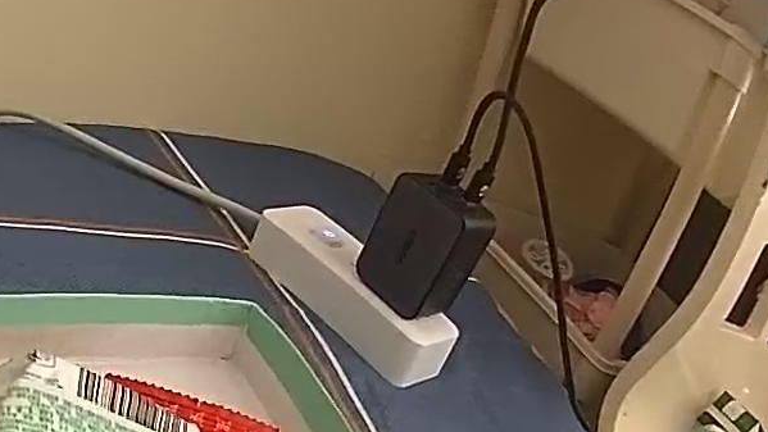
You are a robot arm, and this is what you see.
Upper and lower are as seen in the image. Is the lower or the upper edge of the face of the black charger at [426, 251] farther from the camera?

the lower edge

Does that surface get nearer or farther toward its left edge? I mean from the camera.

farther

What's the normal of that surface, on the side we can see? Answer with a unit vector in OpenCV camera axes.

(-0.51, 0.12, -0.85)

